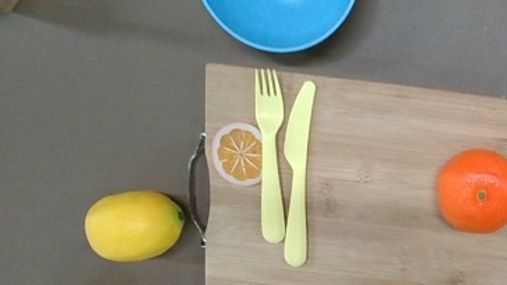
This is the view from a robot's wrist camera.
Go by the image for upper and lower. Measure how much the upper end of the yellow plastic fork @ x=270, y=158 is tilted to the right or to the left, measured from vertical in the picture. to the left by 2 degrees
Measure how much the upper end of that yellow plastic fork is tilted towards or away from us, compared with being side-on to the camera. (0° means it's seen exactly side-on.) towards us by 6 degrees
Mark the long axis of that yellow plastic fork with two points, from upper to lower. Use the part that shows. x=266, y=69 and x=273, y=242
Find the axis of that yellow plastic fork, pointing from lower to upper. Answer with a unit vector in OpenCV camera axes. [-0.02, -1.00, -0.08]
